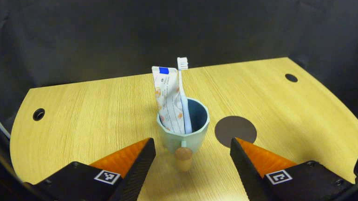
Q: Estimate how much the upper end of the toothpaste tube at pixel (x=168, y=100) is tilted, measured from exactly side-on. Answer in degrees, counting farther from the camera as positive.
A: -24
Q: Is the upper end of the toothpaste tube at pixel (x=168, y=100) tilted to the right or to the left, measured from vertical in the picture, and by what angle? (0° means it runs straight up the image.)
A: left by 10 degrees
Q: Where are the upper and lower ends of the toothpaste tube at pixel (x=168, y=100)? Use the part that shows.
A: (x=163, y=65) and (x=175, y=135)
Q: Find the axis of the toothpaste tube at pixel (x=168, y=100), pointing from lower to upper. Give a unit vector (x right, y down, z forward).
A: (-0.11, -0.92, -0.39)
